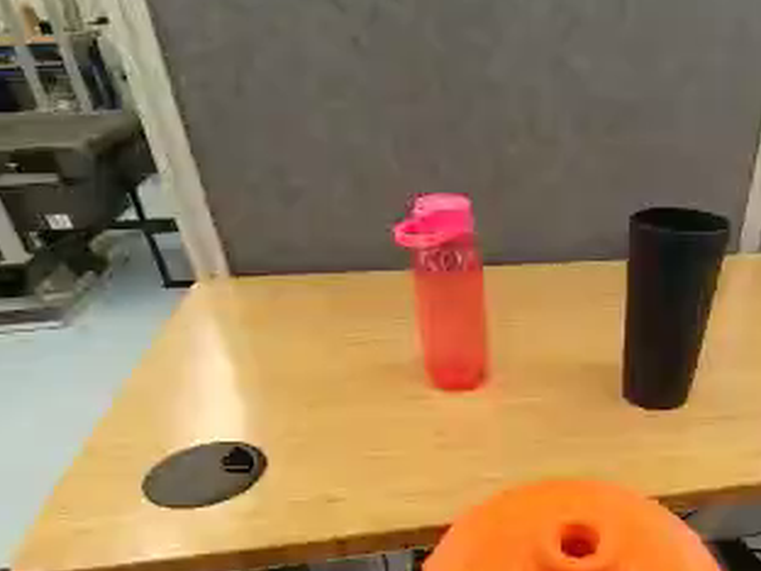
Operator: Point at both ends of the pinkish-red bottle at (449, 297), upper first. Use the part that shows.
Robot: (435, 193) and (461, 389)
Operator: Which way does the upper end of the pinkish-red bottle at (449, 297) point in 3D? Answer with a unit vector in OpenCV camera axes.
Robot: (-0.15, -0.93, -0.33)
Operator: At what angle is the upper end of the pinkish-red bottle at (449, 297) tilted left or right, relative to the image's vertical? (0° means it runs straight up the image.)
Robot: 8 degrees left
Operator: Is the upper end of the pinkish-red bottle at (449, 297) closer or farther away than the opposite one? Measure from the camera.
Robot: closer
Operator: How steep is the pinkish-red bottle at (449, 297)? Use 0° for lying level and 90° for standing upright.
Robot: 88 degrees
